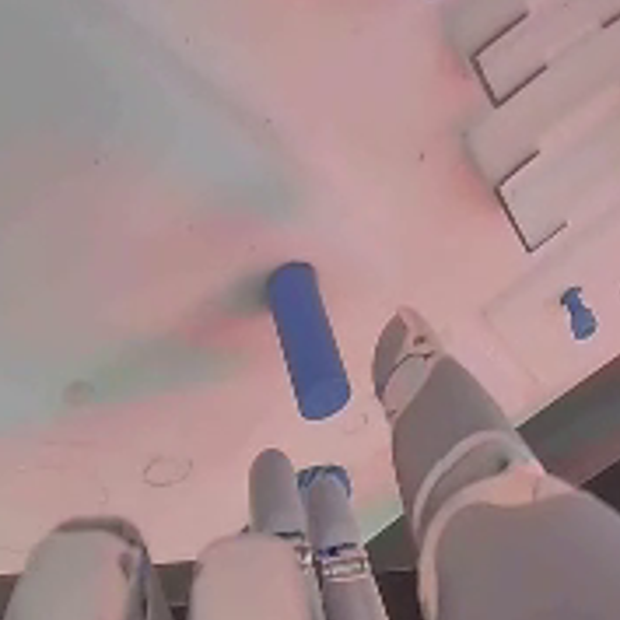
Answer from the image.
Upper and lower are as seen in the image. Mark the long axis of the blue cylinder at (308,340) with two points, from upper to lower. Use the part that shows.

(285,264) and (331,414)

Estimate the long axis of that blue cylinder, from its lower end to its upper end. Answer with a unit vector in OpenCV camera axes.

x=-0.28, y=-0.71, z=0.65

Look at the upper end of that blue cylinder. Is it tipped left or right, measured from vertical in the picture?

Left

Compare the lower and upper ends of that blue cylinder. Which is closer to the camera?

Lower

